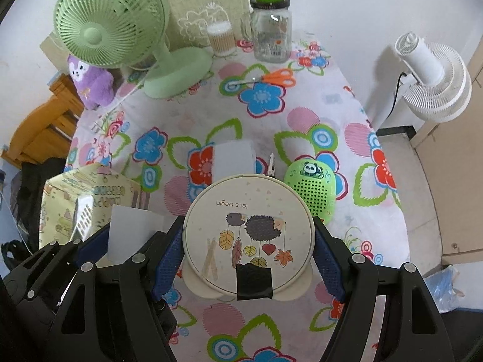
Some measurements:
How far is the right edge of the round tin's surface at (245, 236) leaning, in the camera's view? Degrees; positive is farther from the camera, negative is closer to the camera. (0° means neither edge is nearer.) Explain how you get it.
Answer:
Normal (right, down, forward): [-0.03, -0.51, -0.86]
Result: -1
